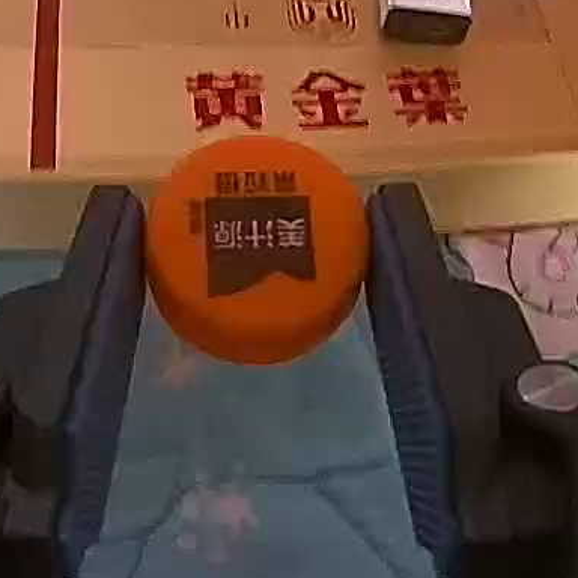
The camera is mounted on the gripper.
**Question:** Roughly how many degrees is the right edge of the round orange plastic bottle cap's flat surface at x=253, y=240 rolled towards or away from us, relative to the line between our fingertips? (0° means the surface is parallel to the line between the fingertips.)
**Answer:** away by 1°

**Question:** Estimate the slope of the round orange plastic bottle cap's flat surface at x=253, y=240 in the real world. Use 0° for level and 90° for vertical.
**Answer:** 10°

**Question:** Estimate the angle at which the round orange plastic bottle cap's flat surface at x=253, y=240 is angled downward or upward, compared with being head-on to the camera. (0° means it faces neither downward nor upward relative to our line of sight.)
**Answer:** up by 21°

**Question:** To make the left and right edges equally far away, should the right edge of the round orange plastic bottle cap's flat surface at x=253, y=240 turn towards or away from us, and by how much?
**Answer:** turn it towards us by 2°

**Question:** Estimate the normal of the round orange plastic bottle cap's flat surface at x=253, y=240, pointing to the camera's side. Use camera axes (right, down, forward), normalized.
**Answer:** [0.06, -0.31, -0.95]

